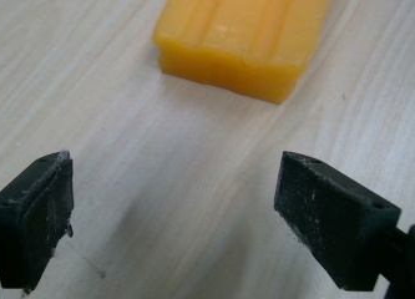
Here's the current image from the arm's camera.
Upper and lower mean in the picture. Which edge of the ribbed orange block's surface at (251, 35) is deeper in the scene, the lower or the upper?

Upper.

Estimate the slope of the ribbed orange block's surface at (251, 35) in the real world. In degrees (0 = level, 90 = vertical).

3 deg.

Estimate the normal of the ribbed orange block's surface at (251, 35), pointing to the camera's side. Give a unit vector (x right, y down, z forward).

[0.04, -0.30, -0.95]

